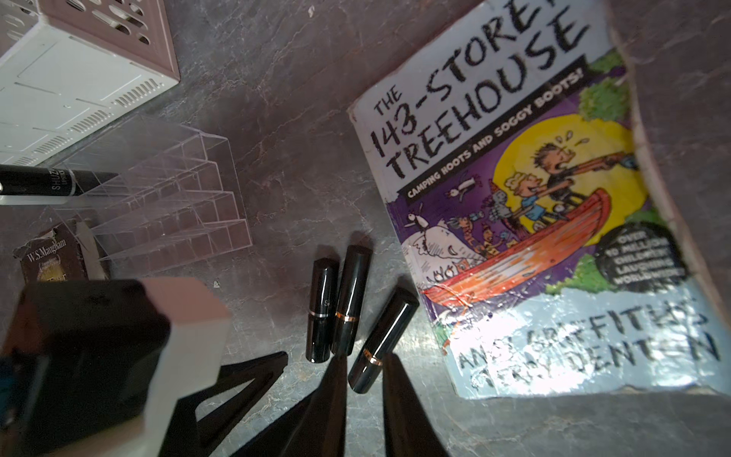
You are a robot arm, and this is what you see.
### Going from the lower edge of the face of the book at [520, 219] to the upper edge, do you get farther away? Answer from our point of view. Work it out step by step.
Normal (right, down, forward): [-0.46, 0.17, -0.87]
Result: no

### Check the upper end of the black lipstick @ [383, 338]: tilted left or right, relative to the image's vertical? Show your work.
Ends: upper [409, 292]; lower [354, 391]
Result: right

